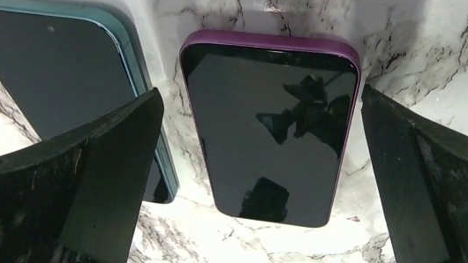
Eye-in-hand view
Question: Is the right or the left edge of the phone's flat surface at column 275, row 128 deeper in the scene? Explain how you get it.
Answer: Normal (right, down, forward): x=-0.22, y=0.78, z=-0.59
Result: Left

